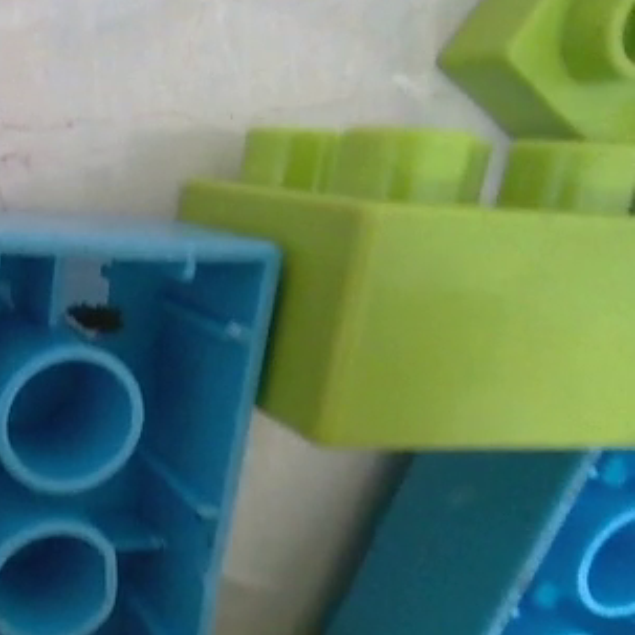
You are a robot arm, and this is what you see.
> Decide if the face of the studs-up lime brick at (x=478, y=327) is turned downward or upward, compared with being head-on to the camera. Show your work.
Normal (right, down, forward): (0.51, 0.24, -0.83)
Result: Down
